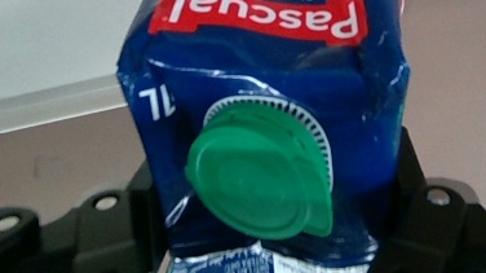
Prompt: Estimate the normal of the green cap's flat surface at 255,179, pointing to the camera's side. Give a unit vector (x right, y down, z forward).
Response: x=-0.16, y=0.55, z=-0.82

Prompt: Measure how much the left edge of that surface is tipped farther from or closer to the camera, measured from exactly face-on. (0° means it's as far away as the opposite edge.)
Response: 10° farther from the camera

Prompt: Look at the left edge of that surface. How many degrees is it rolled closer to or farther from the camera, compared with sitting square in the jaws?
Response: 3° farther from the camera

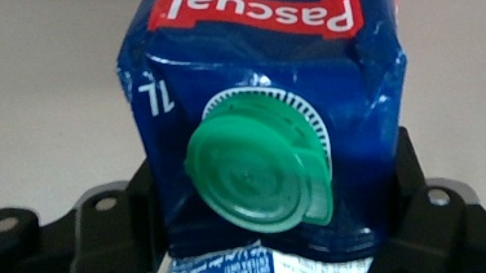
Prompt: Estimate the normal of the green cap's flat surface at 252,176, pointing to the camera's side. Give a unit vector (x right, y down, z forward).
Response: x=-0.26, y=0.59, z=-0.76

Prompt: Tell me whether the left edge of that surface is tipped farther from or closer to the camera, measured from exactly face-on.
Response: farther from the camera

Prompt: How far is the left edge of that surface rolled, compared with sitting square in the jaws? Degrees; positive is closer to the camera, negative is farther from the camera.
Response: -8

